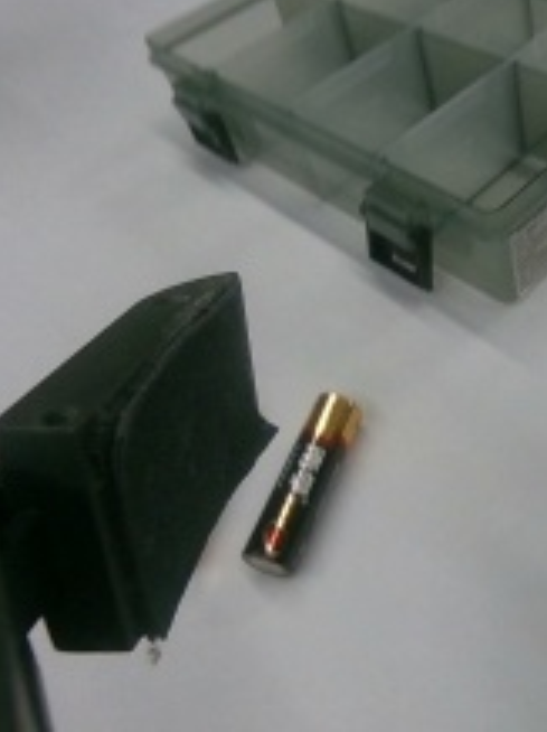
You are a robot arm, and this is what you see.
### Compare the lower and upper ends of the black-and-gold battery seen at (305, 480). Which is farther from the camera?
upper

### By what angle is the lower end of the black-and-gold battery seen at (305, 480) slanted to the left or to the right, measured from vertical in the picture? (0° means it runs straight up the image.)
left by 26°

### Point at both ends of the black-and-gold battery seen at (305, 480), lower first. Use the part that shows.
(262, 569) and (346, 397)

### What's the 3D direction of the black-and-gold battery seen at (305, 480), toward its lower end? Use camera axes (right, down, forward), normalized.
x=-0.44, y=0.80, z=-0.41

